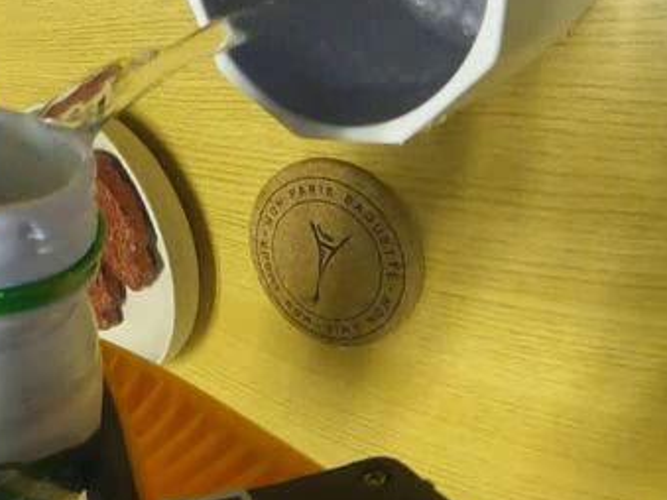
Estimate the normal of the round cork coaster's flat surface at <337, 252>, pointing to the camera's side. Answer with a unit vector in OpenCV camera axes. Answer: [-0.59, 0.34, -0.73]
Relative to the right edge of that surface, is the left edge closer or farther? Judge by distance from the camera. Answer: farther
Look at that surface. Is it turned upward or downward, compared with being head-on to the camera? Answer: downward
